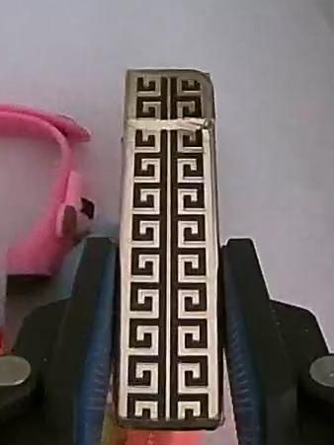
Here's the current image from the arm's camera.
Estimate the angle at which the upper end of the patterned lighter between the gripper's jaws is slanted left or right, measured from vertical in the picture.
0°
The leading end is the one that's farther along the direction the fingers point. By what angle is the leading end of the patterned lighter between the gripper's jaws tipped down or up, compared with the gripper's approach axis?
up by 42°
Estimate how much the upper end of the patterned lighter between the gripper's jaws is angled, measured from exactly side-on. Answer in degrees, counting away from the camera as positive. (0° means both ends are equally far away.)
20
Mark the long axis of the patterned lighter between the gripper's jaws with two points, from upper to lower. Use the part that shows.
<169, 70> and <166, 430>
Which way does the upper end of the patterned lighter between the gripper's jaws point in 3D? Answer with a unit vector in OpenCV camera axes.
[0.01, -0.93, 0.36]
